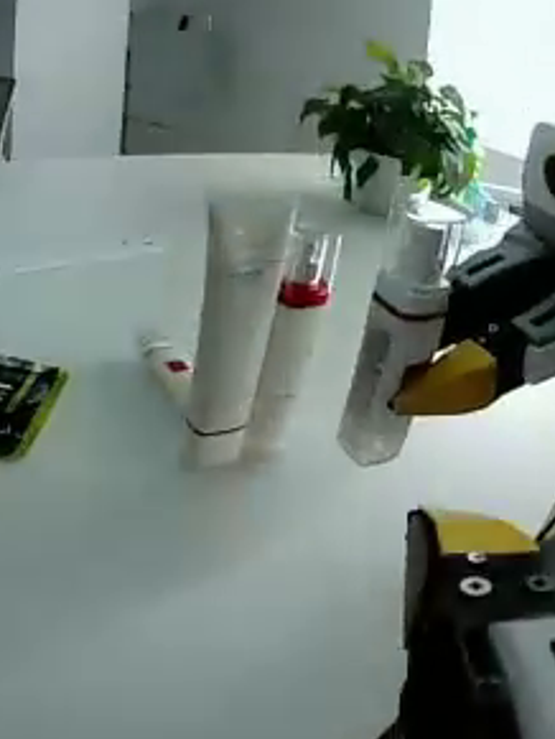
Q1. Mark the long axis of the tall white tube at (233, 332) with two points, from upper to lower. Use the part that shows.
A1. (254, 193) and (205, 469)

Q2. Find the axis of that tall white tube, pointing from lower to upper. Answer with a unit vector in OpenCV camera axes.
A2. (0.20, -0.85, -0.48)

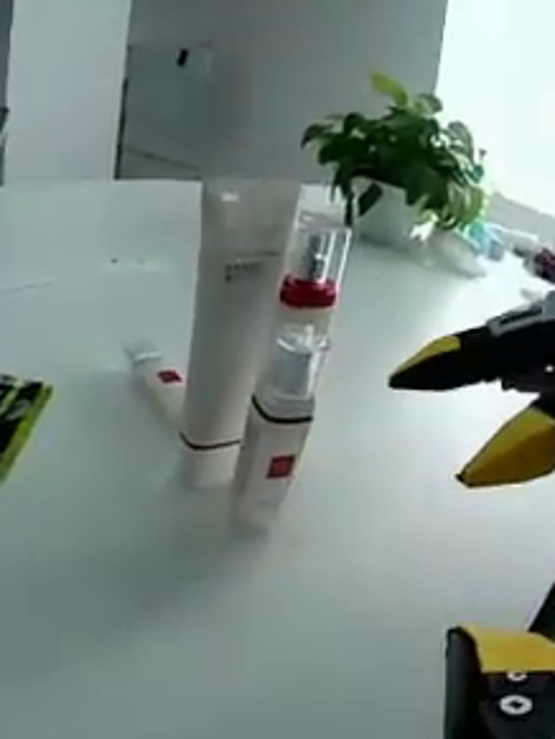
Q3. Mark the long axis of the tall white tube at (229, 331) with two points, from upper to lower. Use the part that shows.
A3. (254, 175) and (200, 486)

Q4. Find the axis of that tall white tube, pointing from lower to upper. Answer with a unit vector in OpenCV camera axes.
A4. (0.21, -0.88, -0.43)

